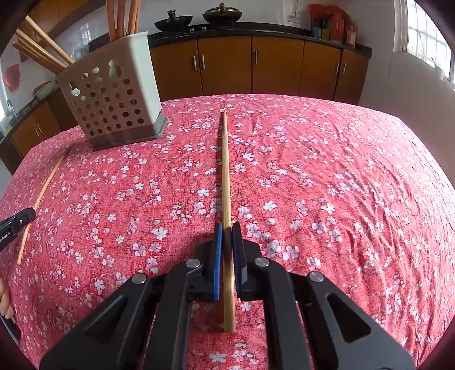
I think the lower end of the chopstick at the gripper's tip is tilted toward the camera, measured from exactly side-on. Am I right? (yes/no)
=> Yes.
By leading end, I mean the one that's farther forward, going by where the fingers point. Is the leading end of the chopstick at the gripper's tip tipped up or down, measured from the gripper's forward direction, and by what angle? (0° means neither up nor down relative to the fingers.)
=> 34 degrees up.
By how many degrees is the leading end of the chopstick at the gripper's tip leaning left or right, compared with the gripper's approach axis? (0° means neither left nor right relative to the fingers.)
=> 1 degree left.
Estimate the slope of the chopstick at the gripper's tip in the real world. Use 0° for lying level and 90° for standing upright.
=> 0 degrees.
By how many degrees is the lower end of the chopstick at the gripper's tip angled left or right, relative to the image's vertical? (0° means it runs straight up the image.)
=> 1 degree right.
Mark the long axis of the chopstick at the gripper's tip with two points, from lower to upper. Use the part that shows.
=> (229, 332) and (224, 109)
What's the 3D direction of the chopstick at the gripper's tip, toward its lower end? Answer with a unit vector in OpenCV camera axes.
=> x=0.02, y=0.76, z=-0.65
